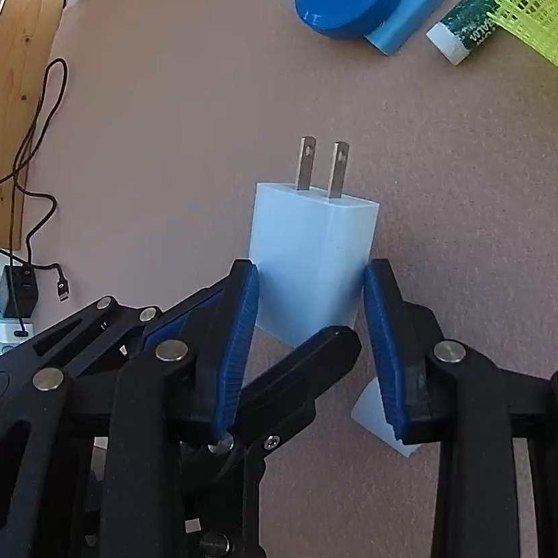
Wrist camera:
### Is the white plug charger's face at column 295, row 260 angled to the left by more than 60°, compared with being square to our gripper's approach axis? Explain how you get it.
Normal (right, down, forward): (-0.66, 0.16, -0.74)
Fingers: (0.06, -0.51, 0.86)
Result: No.

